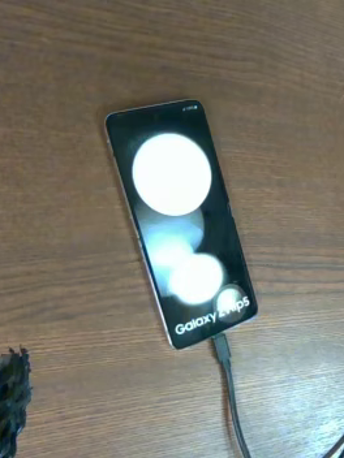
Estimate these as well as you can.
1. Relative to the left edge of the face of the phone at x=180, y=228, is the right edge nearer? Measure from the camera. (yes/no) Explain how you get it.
Normal (right, down, forward): (0.30, -0.02, -0.95)
Result: No
